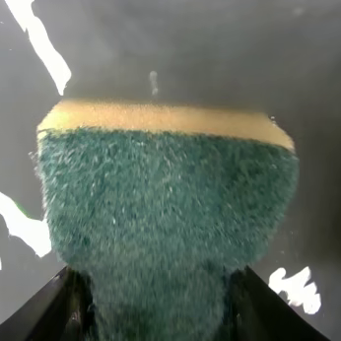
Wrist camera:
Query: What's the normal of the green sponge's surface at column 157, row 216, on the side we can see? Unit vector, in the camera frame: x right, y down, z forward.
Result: (0.04, 0.33, -0.94)
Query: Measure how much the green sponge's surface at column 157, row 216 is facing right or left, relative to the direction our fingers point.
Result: 0°
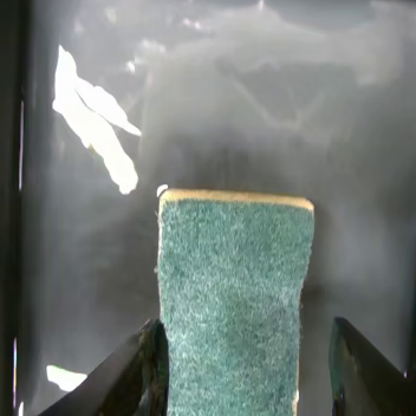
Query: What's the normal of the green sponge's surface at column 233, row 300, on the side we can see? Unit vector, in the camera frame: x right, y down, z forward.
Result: (-0.07, 0.13, -0.99)
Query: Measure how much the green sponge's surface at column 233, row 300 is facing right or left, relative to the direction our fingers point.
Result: right by 2°
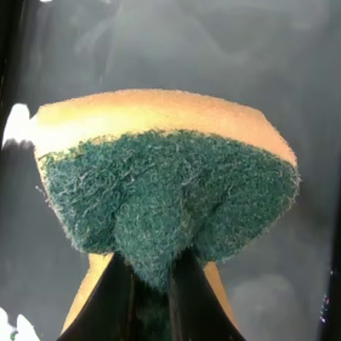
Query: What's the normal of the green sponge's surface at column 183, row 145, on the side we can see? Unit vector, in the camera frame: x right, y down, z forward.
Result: (0.13, 0.52, -0.84)
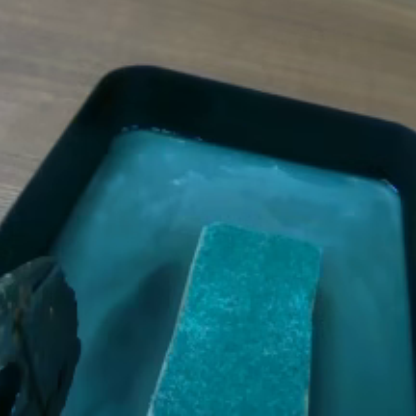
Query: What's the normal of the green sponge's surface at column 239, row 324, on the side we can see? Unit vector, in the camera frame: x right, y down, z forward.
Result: (0.12, -0.69, -0.72)
